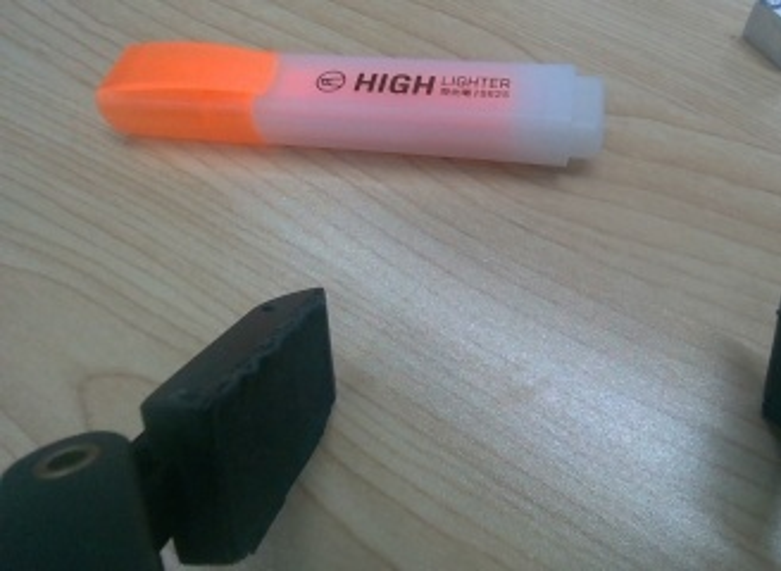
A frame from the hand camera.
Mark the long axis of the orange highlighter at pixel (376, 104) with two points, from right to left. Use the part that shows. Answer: (605, 117) and (94, 89)
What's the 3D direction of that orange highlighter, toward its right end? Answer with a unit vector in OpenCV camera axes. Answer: x=0.96, y=0.08, z=-0.27
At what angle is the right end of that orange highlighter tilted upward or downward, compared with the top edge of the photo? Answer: 3° downward
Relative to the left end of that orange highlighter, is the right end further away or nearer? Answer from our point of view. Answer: nearer
